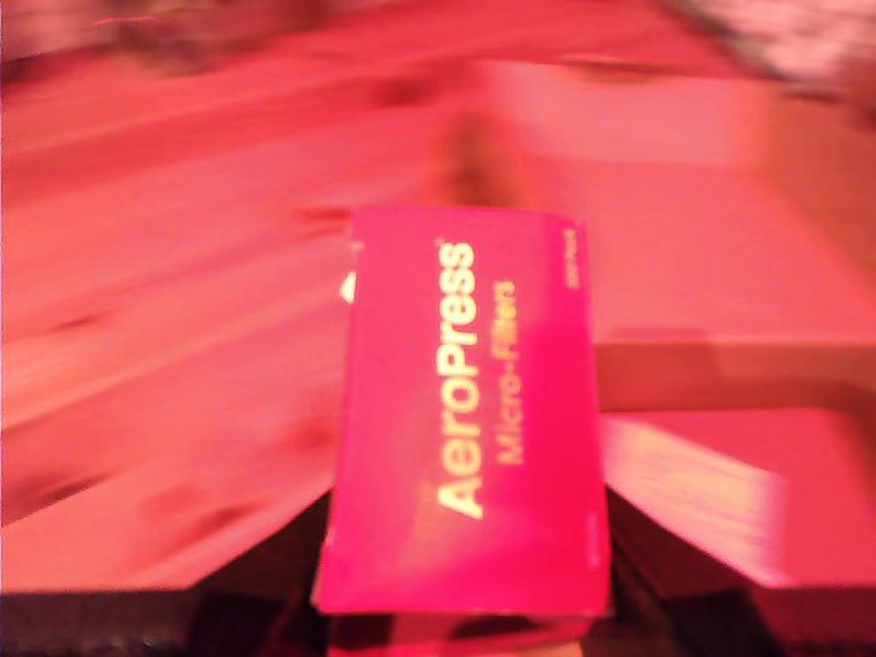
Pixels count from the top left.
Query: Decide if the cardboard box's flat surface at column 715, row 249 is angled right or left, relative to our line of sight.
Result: Right
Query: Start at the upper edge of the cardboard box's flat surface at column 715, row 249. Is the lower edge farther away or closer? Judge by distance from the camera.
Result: Closer
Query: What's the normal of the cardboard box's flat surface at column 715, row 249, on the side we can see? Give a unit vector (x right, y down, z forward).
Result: [0.11, -0.64, -0.76]
